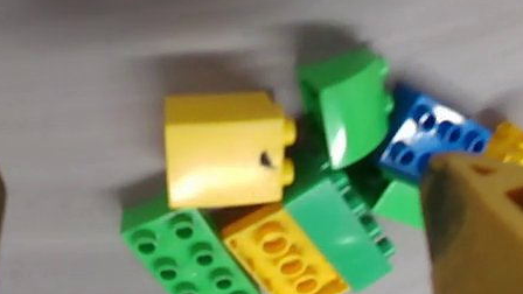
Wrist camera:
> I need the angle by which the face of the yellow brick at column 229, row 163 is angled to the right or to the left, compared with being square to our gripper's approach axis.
3° right
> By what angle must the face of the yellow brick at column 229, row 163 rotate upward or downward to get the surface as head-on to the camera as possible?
turn it 26° up
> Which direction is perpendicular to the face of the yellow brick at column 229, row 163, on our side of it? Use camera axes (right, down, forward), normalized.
[0.17, 0.40, -0.90]
